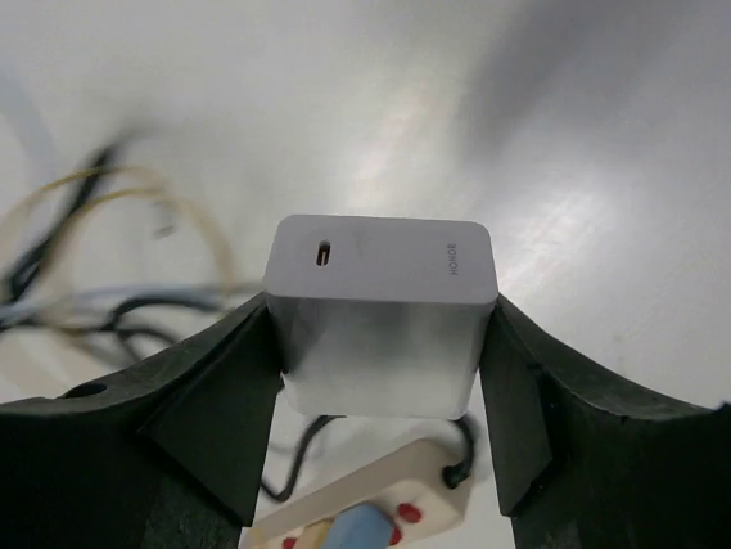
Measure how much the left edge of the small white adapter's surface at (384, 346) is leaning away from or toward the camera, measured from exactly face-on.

4 degrees away

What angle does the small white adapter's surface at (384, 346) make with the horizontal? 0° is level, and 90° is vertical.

21 degrees

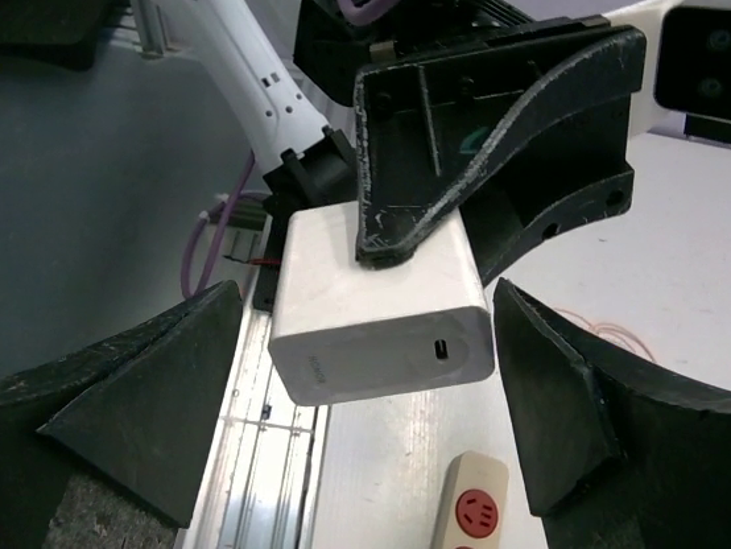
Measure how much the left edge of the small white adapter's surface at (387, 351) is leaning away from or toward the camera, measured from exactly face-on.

3 degrees toward

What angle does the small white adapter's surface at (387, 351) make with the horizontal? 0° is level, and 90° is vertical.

65 degrees

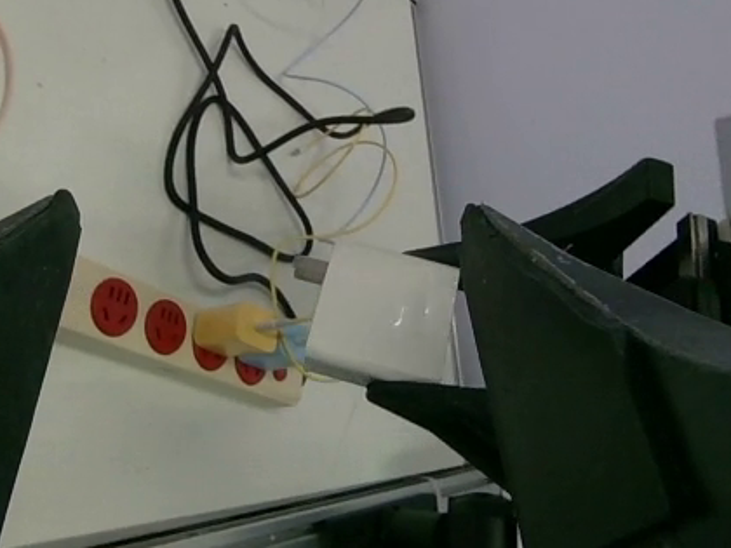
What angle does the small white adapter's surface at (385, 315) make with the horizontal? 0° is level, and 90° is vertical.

53 degrees

